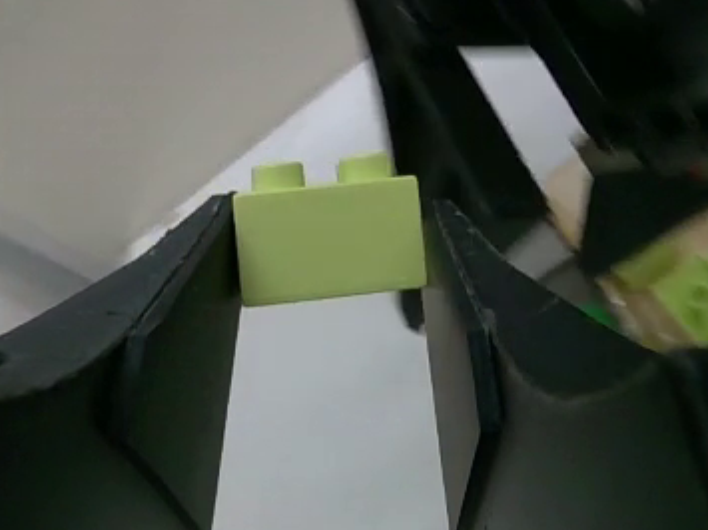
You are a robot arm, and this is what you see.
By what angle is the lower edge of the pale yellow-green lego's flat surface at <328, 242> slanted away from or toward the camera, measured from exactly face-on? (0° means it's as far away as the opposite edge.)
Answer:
4 degrees away
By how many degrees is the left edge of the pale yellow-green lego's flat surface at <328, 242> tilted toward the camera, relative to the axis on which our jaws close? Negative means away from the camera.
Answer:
3
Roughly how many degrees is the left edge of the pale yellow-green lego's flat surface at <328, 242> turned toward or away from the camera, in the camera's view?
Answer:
1 degree toward
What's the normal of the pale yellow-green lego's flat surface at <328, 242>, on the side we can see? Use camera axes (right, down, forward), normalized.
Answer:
(0.04, 0.10, -0.99)
